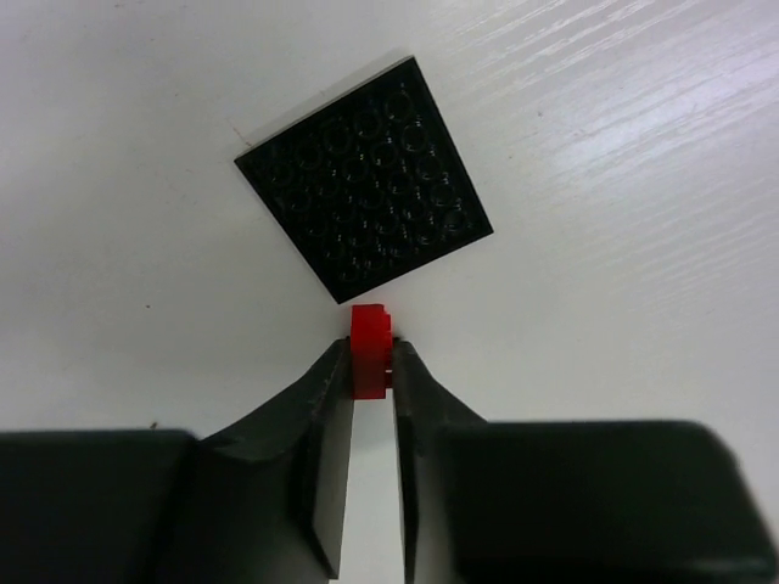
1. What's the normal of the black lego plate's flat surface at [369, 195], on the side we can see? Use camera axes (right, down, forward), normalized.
(0.02, 0.53, -0.85)
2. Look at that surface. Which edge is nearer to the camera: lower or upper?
upper
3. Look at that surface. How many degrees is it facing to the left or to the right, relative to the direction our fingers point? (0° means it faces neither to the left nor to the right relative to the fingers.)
1° right
